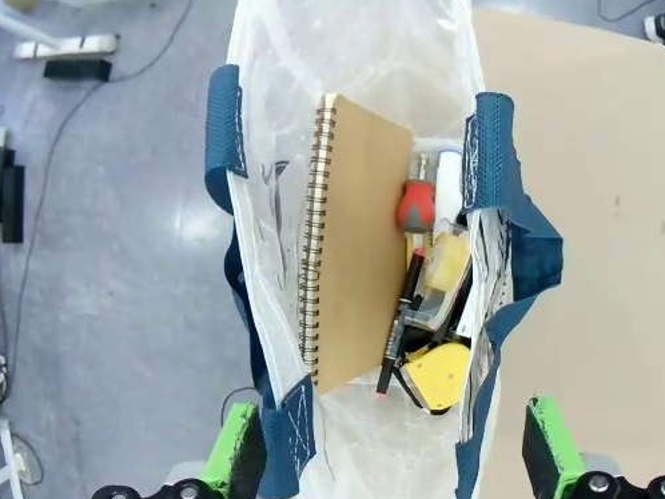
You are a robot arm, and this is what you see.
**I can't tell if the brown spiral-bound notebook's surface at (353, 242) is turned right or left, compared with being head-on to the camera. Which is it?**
right

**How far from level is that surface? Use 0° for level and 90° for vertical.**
71°

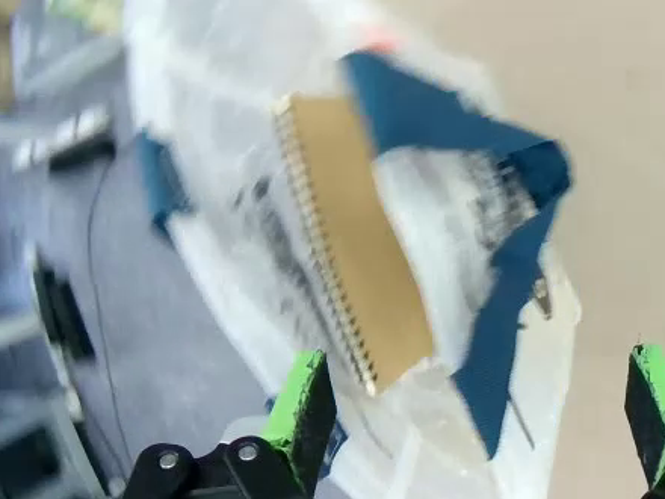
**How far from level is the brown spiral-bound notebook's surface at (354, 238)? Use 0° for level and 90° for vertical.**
68°

